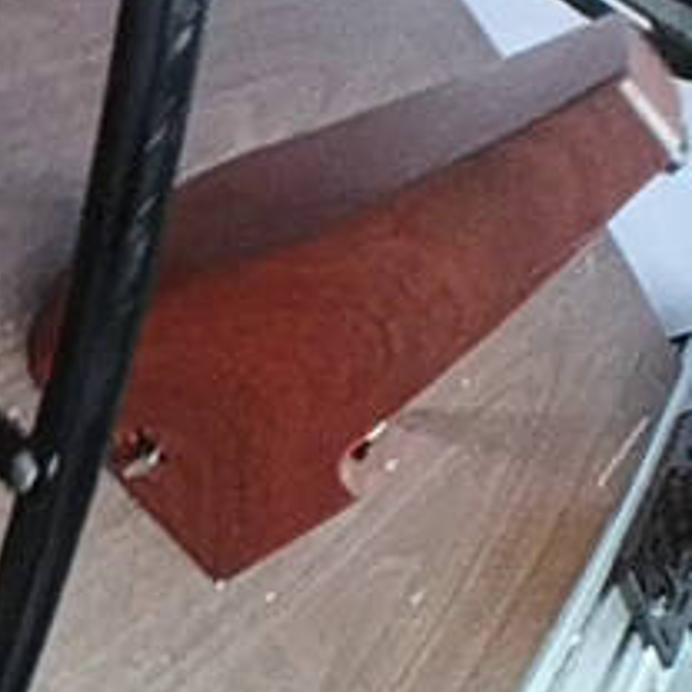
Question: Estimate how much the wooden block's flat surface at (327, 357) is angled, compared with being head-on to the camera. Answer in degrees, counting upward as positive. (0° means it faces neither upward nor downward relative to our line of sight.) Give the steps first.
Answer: Normal (right, down, forward): x=-0.15, y=0.54, z=-0.83
Result: -34

